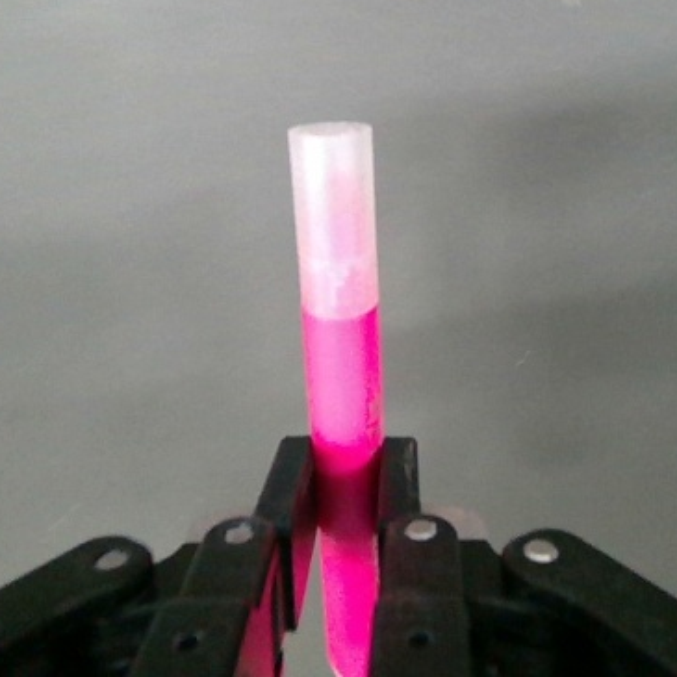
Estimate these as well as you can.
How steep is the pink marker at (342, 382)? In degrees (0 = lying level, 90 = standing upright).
1 degree
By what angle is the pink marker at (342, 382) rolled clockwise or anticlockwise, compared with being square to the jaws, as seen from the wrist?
0 degrees
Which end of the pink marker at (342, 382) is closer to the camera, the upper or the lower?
The upper end
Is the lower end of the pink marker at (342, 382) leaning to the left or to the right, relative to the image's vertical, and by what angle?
3 degrees to the right
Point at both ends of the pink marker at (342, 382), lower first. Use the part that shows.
(356, 676) and (331, 123)
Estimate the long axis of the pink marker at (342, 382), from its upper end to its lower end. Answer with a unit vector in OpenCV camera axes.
[0.05, 0.91, 0.41]
